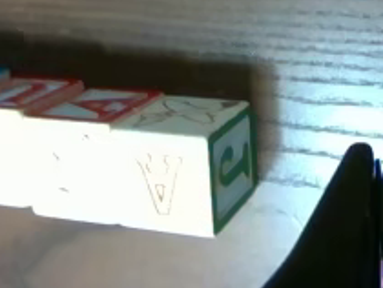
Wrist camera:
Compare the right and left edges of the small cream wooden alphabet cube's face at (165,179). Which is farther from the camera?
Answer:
The left edge.
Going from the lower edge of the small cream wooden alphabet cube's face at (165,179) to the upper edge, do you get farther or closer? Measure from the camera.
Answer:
Closer.
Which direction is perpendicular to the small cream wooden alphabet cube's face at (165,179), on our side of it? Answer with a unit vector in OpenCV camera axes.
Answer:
[-0.49, 0.37, -0.79]
